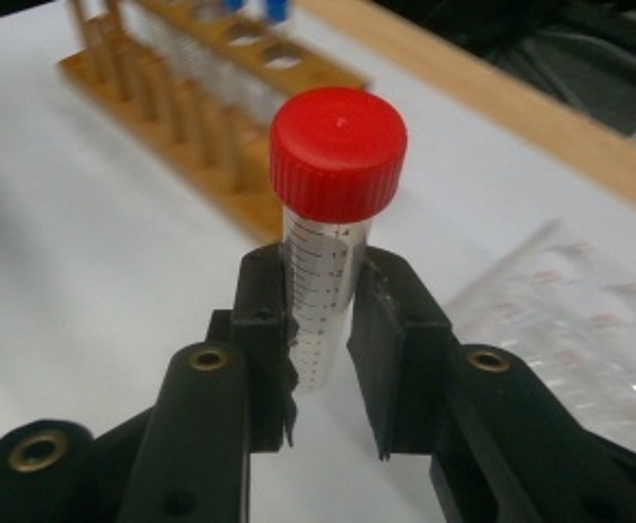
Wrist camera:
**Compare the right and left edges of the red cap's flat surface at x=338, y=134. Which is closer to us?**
left

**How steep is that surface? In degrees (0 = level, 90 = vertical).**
3 degrees

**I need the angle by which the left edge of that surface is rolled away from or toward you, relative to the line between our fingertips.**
0 degrees

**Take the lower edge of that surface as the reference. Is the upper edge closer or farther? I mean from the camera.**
farther

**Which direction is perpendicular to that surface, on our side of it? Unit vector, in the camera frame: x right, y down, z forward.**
x=0.08, y=-0.55, z=-0.83

